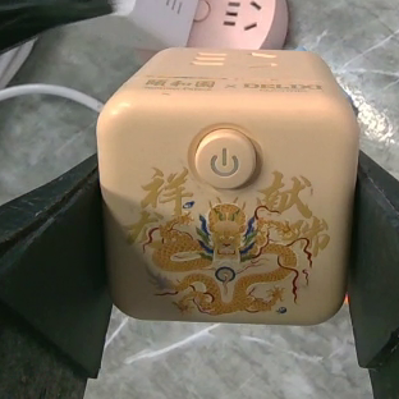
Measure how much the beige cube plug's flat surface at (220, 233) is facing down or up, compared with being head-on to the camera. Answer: 29 deg down
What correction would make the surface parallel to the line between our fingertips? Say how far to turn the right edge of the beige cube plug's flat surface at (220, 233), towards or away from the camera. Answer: 0 deg
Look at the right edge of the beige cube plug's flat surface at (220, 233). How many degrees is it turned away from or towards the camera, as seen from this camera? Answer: 4 deg towards the camera
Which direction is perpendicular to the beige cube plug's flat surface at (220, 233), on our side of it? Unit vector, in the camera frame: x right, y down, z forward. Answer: (-0.10, 0.43, -0.90)
